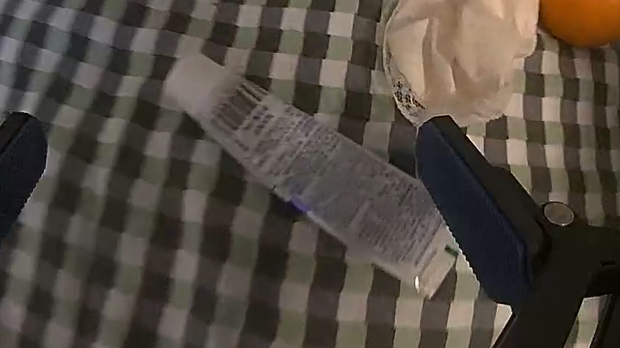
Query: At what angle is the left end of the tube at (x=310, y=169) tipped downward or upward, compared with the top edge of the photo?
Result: 36° up
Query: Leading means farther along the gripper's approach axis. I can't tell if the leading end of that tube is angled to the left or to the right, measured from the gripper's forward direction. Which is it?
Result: left
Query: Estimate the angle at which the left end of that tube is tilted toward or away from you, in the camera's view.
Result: 0°
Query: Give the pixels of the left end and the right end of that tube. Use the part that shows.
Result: (x=169, y=62) and (x=454, y=266)
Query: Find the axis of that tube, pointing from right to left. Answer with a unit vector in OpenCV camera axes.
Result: x=-0.80, y=-0.60, z=-0.01
